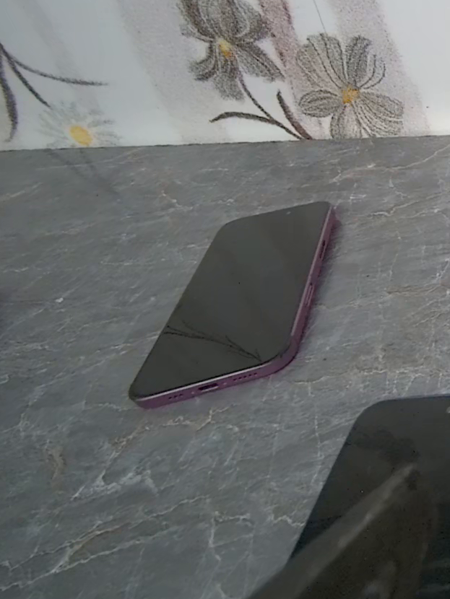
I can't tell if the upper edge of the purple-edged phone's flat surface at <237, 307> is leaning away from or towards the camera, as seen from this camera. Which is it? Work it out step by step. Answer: Normal (right, down, forward): (-0.47, -0.72, -0.52)
Result: Away.
